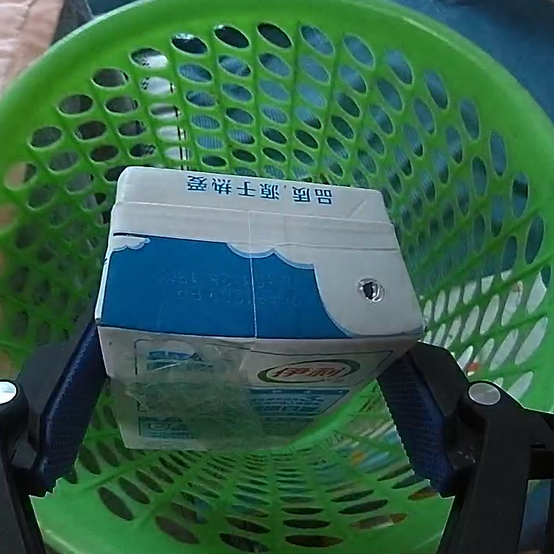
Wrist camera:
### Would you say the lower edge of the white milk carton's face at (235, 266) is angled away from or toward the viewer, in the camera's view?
Toward the viewer

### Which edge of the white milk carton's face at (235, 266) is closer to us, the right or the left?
The left edge

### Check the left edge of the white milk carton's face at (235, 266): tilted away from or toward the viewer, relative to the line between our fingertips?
Toward the viewer

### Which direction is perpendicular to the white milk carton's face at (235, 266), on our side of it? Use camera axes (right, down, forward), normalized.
[0.22, -0.47, -0.86]

